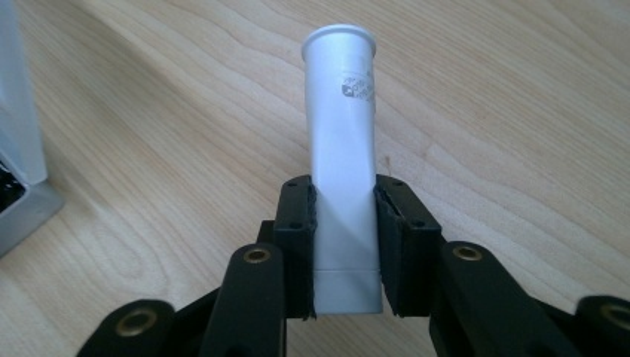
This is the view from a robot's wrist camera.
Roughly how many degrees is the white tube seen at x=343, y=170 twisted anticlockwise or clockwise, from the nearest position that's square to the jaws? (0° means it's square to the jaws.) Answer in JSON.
{"direction": "anticlockwise", "degrees": 2}
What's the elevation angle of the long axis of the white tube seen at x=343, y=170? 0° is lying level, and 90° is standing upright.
17 degrees.
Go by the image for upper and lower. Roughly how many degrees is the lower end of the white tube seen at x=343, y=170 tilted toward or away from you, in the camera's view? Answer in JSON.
{"direction": "toward", "degrees": 3}
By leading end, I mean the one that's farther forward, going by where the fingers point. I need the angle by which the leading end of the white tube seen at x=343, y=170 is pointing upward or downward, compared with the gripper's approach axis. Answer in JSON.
{"direction": "up", "degrees": 72}
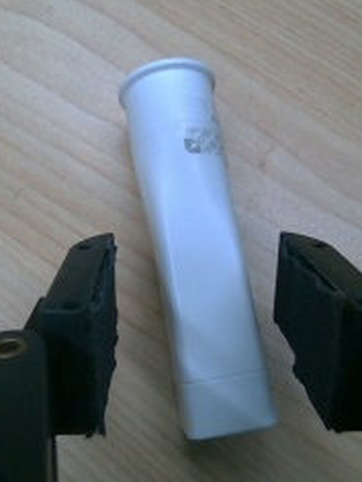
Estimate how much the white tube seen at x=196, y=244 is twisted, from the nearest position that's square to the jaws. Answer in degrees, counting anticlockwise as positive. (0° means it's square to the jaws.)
13
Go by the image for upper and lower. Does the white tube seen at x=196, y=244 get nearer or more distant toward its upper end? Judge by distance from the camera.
More distant.
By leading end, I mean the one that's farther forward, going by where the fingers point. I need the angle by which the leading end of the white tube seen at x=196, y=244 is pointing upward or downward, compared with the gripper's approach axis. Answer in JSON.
{"direction": "up", "degrees": 59}
